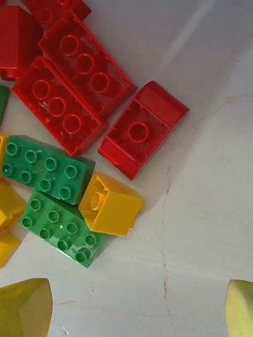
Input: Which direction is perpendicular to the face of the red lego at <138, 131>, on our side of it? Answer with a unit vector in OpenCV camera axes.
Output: (-0.21, 0.08, -0.97)
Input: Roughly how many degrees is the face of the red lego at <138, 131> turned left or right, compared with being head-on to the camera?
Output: left by 10°
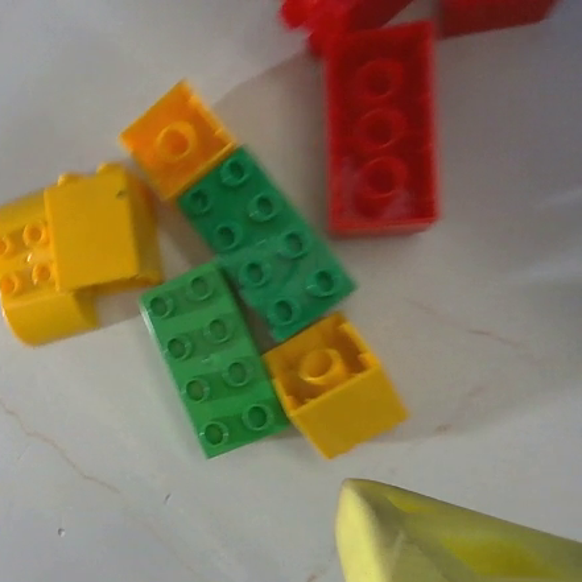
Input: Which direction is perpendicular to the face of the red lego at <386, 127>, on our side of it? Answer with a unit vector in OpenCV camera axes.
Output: (-0.06, -0.06, -1.00)
